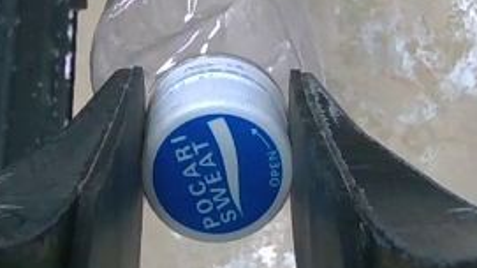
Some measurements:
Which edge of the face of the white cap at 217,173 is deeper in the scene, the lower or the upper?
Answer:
lower
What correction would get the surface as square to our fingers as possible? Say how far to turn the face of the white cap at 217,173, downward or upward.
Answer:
turn it 41 degrees down
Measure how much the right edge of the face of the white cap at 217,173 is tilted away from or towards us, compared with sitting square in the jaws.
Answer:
4 degrees away
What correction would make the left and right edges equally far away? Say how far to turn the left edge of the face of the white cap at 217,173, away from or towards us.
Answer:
turn it 3 degrees away from us
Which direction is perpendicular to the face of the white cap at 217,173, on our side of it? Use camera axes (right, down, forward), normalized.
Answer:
x=0.08, y=0.34, z=-0.94
